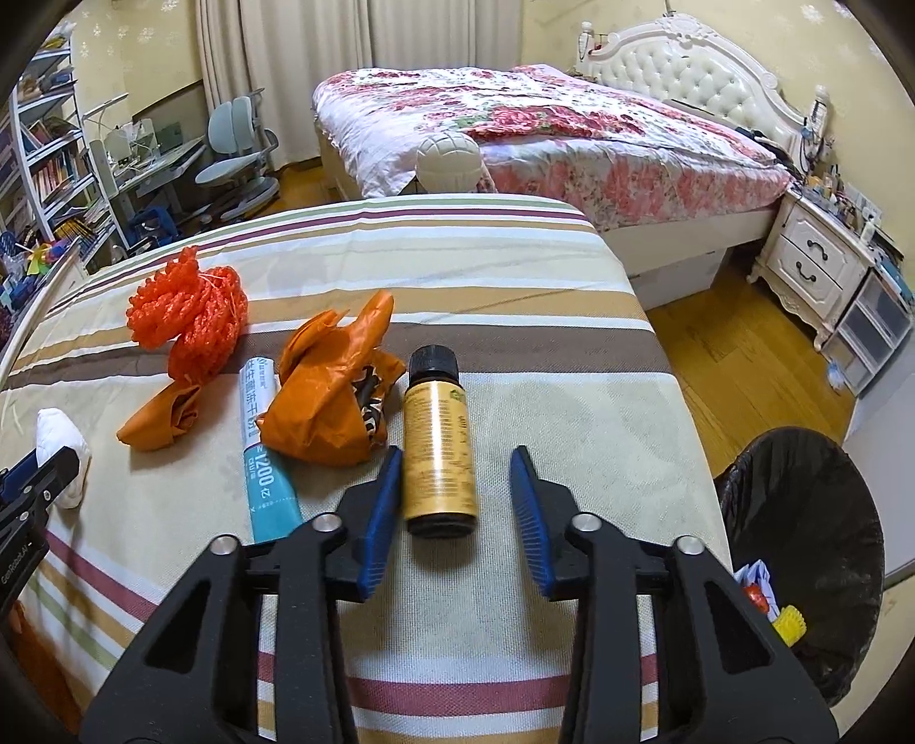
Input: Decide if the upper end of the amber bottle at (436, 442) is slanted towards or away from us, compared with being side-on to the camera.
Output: Away
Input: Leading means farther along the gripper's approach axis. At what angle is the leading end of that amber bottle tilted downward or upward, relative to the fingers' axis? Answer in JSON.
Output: {"direction": "up", "degrees": 33}
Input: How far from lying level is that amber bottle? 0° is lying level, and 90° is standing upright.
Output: 3°
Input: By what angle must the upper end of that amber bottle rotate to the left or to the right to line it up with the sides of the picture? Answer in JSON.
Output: {"turn": "right", "degrees": 4}
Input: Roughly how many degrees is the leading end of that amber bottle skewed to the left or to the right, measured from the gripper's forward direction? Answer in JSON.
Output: {"direction": "left", "degrees": 6}
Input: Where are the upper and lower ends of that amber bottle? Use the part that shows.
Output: (430, 344) and (442, 539)
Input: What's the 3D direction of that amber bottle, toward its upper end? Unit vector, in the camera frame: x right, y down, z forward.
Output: (-0.09, -0.75, 0.66)
